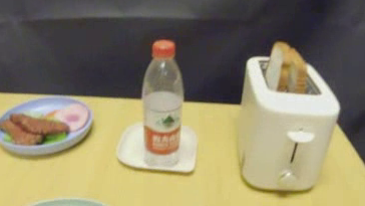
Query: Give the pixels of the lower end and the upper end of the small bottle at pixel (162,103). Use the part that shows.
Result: (161,166) and (163,40)
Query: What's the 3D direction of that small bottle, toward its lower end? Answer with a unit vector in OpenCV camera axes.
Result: x=-0.04, y=0.92, z=0.40
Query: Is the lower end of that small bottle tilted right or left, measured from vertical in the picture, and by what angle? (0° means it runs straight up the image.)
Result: left by 1°
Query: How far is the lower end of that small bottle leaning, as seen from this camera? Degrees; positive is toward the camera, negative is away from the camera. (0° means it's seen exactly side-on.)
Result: -25
